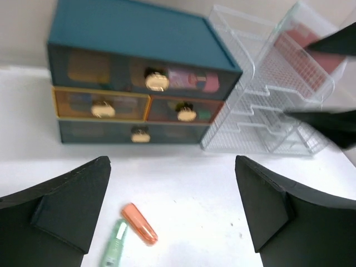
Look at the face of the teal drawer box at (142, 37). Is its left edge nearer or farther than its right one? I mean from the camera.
nearer
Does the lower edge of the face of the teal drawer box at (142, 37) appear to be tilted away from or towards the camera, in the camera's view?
towards
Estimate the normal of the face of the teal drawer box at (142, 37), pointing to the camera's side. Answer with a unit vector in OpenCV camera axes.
[0.30, -0.64, -0.71]
